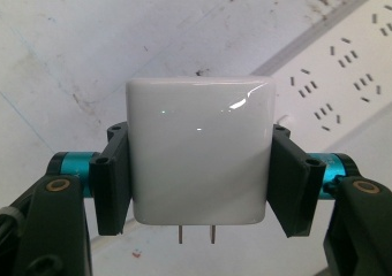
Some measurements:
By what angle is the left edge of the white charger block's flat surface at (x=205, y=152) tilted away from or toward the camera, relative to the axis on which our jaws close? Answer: 1 degree away
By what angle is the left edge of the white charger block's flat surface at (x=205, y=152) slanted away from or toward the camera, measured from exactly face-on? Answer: 6 degrees toward
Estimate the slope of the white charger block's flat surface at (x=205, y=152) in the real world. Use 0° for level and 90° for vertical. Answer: 5 degrees
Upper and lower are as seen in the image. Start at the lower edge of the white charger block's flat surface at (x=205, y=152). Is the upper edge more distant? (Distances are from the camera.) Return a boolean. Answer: false
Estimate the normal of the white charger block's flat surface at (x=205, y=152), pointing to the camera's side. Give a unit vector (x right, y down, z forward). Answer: x=0.07, y=0.23, z=-0.97
